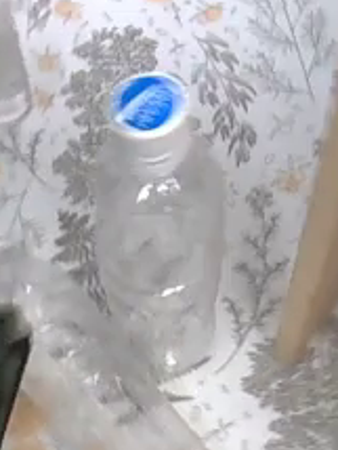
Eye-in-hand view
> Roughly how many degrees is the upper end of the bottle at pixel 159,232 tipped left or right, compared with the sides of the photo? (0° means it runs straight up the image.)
5° left.
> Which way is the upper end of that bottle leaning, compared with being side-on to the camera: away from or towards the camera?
Towards.
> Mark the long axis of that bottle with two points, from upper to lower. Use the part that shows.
145,73 and 172,377
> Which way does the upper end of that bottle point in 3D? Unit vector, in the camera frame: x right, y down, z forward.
x=-0.06, y=-0.62, z=-0.78
